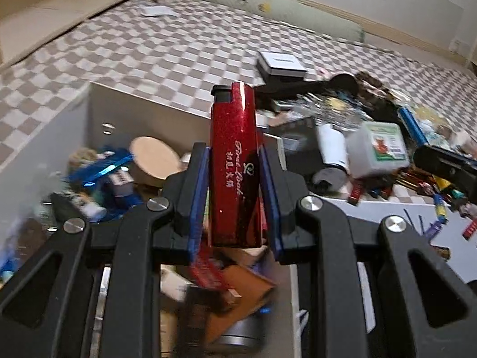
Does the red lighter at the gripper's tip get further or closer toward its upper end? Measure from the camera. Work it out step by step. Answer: Ends: upper 236,81; lower 234,247
Axis, lower to upper (right, down, forward): x=0.00, y=-0.98, z=0.21
Result: Further
